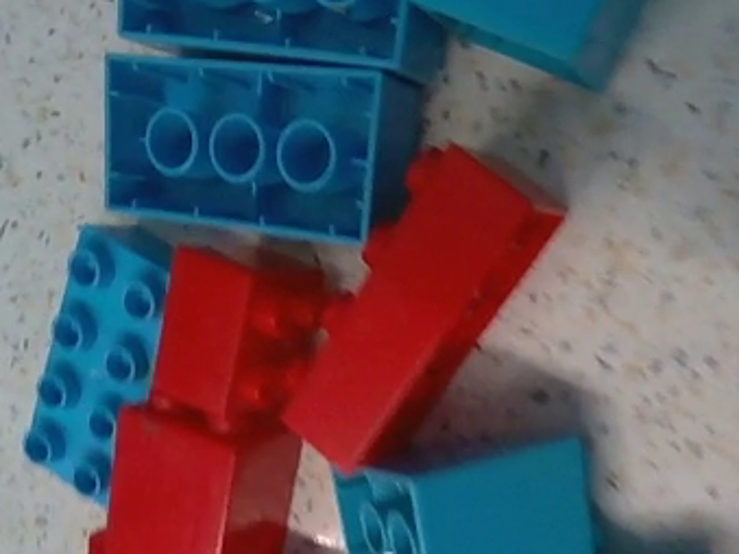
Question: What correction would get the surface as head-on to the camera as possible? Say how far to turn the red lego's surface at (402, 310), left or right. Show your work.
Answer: Normal (right, down, forward): [-0.39, 0.02, -0.92]
Result: Turn it right by 21 degrees

